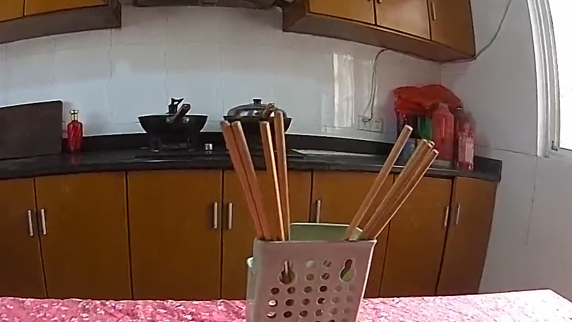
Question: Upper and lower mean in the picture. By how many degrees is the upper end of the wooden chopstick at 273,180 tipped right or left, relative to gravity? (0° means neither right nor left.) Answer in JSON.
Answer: {"direction": "left", "degrees": 10}

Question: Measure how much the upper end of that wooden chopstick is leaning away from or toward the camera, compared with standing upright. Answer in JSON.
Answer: {"direction": "toward", "degrees": 25}

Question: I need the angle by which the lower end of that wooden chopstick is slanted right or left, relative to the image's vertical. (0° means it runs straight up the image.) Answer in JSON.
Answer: {"direction": "right", "degrees": 8}

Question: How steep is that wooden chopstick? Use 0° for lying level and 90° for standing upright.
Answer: 63°

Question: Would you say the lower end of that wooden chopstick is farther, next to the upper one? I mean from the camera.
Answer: Yes

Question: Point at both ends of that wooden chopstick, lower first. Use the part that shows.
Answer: 280,240 and 265,121

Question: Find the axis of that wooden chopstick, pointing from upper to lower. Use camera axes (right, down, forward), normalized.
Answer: (0.09, 0.87, 0.49)

